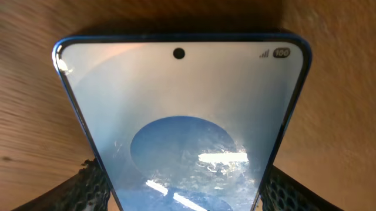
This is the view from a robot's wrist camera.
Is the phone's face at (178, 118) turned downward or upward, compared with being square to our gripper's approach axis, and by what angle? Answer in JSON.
{"direction": "down", "degrees": 5}

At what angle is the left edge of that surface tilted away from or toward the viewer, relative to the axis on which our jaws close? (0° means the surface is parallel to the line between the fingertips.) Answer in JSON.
{"direction": "away", "degrees": 1}

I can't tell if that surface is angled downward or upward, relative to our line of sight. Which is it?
down

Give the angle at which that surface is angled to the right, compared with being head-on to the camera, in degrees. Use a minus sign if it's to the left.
-5

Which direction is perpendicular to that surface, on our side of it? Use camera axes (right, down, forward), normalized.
[-0.03, 0.52, -0.85]

